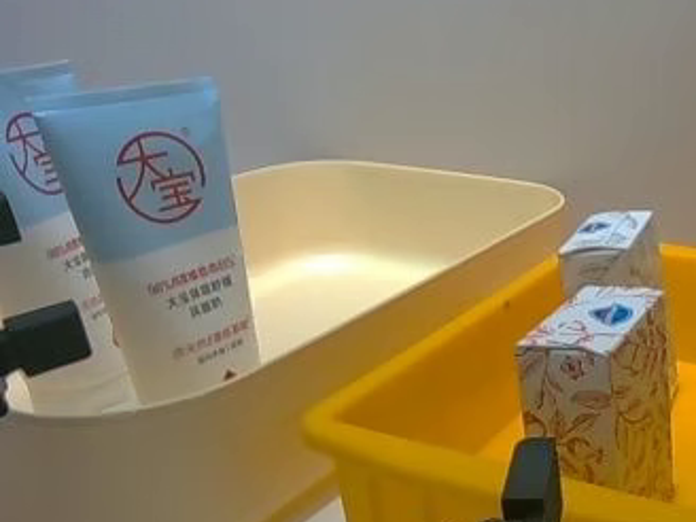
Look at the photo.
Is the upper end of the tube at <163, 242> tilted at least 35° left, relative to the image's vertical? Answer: nope
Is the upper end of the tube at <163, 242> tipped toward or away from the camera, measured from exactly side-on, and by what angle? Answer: 22° toward
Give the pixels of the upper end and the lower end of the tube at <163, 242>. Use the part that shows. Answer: <125, 83> and <199, 393>
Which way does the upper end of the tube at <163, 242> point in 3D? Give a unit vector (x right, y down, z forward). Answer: [-0.11, -0.91, -0.41]
